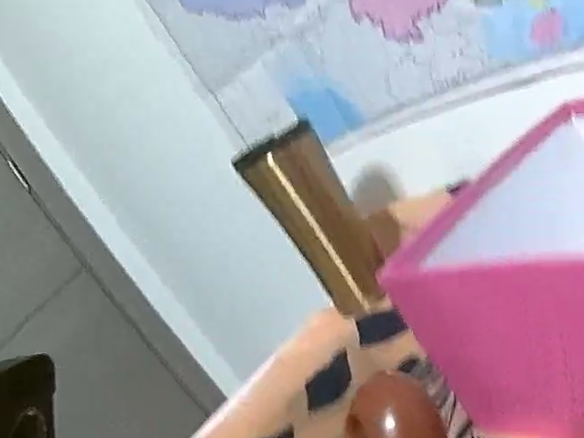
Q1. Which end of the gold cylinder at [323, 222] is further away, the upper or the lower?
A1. Lower.

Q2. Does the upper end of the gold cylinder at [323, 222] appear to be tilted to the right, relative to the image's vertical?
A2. No.

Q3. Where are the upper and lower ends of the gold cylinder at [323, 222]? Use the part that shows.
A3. [273, 134] and [372, 311]

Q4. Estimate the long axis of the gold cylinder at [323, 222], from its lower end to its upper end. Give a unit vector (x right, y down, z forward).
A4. [-0.49, -0.86, -0.16]

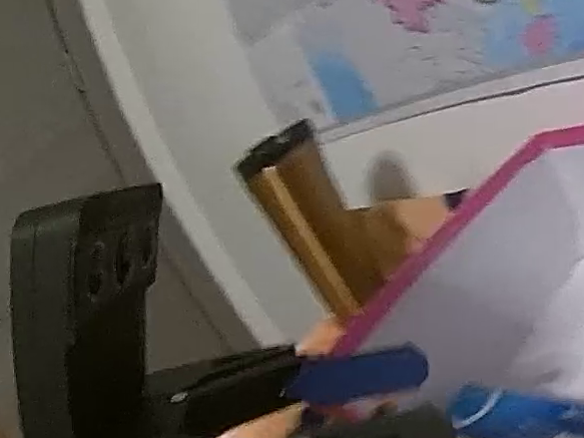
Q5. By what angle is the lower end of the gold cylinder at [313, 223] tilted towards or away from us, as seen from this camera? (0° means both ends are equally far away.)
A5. 18 degrees away.

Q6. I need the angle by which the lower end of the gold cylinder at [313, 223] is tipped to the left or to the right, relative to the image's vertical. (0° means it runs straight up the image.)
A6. 30 degrees right.

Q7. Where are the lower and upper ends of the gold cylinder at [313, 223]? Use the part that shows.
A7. [364, 306] and [266, 138]

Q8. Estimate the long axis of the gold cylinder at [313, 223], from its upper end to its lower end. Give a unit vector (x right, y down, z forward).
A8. [0.53, 0.80, 0.27]

